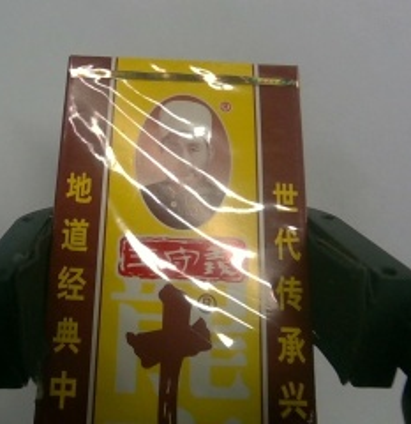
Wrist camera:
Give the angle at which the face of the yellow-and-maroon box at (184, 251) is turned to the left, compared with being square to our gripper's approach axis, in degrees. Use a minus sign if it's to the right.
2
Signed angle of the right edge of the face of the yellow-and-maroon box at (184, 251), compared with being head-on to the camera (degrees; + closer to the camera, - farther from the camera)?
-5
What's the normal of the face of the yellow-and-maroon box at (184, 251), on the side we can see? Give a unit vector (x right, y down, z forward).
x=0.15, y=-0.23, z=-0.96
